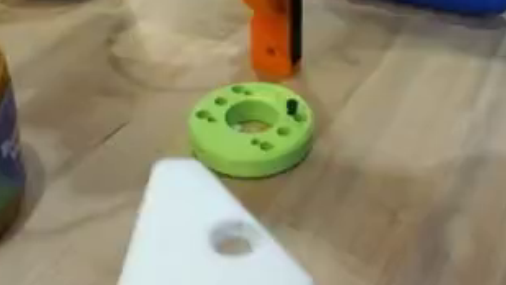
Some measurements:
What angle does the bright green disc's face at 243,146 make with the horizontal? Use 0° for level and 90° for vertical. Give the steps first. Normal (right, down, forward): x=-0.03, y=-0.75, z=-0.66
Up: x=-0.04, y=-0.76, z=-0.65
Result: 1°
